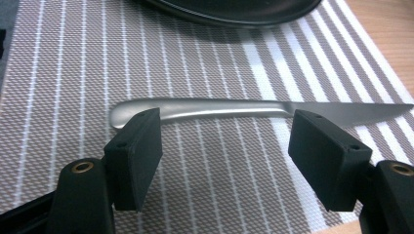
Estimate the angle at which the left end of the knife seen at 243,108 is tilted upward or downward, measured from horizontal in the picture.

2 degrees up

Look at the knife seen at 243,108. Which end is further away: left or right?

right

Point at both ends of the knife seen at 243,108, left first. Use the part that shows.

109,105 and 413,113

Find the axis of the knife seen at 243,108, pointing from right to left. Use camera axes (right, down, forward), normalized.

[-0.97, -0.02, -0.24]

